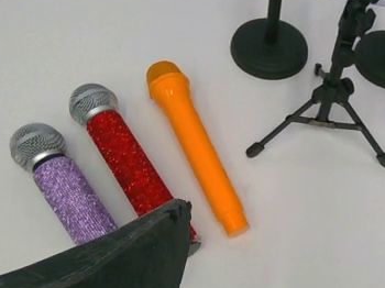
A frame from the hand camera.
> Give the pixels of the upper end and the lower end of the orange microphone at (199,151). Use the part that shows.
(156,63) and (240,234)
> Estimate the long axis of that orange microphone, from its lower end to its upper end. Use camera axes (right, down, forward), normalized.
x=-0.37, y=-0.80, z=0.48
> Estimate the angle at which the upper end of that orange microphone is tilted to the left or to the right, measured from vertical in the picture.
26 degrees to the left
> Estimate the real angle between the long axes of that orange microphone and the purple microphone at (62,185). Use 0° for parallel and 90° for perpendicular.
12 degrees
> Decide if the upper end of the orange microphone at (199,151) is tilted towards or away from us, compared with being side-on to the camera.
away from us
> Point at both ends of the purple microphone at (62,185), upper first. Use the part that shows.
(22,126) and (99,239)
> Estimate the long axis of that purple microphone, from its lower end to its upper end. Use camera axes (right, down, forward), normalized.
x=-0.55, y=-0.73, z=0.40
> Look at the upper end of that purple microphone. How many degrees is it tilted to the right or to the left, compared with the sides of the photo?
34 degrees to the left
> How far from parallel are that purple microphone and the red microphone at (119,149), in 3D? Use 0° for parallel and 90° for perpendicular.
6 degrees
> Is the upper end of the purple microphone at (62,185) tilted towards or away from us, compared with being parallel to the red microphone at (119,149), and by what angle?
2 degrees towards us
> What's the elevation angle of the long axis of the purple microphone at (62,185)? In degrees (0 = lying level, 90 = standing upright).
6 degrees
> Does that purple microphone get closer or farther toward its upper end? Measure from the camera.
farther
